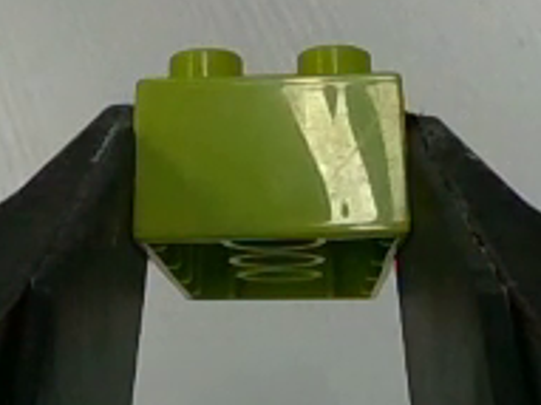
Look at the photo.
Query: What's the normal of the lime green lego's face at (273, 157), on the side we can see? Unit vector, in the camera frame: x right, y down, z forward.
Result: [-0.05, -0.15, -0.99]
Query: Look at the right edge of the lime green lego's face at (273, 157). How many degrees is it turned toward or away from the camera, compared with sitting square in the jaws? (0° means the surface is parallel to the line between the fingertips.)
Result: 2 degrees toward the camera
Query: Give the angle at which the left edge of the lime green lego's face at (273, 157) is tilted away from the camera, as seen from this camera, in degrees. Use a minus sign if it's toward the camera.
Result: 3
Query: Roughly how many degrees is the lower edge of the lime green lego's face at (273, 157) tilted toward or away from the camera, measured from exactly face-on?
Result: 11 degrees toward the camera
